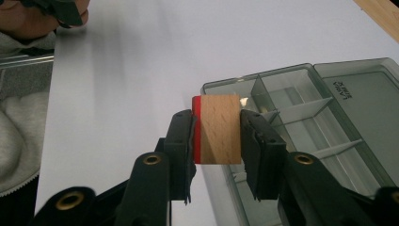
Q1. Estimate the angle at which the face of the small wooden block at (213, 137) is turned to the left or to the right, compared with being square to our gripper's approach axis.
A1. 11° left

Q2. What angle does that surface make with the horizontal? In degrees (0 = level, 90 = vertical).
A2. 35°

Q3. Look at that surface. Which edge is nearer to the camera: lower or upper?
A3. upper

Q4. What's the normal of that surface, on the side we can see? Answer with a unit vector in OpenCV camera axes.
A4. x=-0.18, y=0.08, z=-0.98

